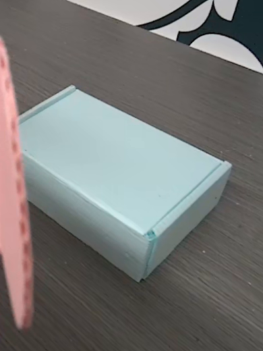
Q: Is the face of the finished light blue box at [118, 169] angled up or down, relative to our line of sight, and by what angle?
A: 50 degrees up
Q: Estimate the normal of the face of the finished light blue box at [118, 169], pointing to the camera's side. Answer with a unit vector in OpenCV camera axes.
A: [0.14, -0.76, -0.64]
